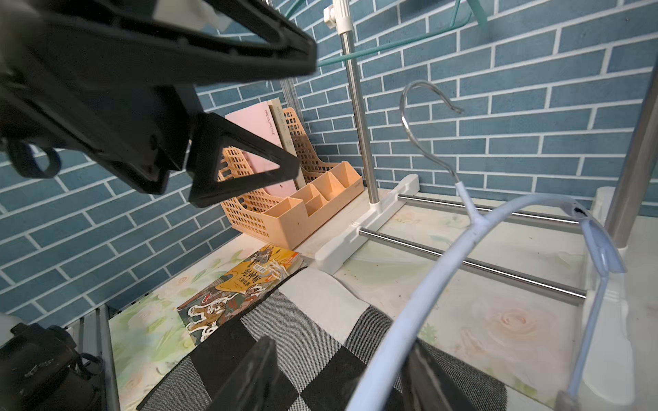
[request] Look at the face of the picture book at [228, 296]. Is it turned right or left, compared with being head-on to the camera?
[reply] left
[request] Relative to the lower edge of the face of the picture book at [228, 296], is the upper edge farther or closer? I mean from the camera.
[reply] farther
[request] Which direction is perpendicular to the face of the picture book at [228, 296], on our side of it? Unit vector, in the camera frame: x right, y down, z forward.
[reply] [-0.32, -0.87, -0.37]
